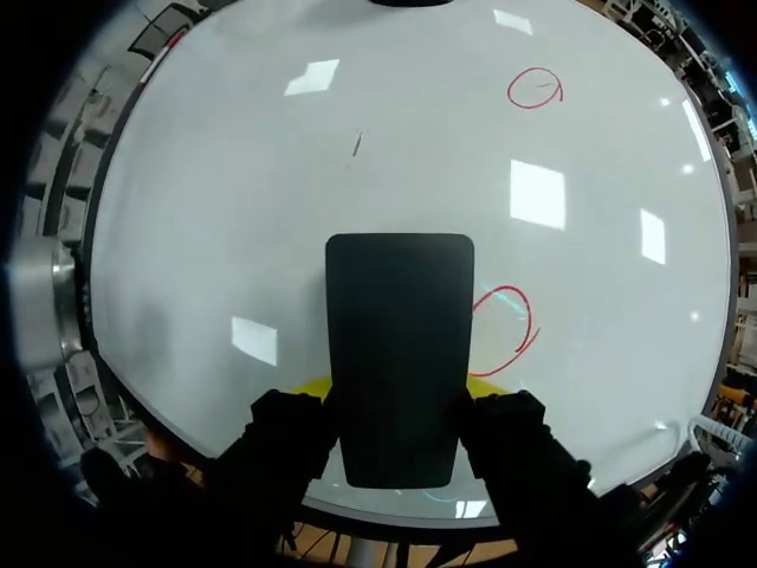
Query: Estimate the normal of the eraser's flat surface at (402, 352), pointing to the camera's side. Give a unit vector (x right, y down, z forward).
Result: (-0.07, 0.09, -0.99)
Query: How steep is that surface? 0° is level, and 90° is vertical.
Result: 6°
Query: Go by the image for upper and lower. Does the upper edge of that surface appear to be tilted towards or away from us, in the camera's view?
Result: Towards us
